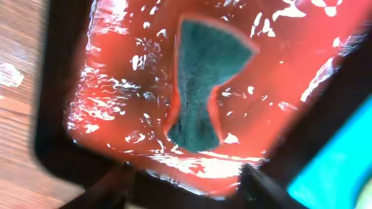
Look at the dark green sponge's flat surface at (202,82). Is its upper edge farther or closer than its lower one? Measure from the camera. Closer.
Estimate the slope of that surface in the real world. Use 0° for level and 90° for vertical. 7 degrees.
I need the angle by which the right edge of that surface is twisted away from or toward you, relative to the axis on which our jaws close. Toward by 1 degree.
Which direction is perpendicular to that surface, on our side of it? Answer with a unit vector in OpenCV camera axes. (-0.02, 0.31, -0.95)
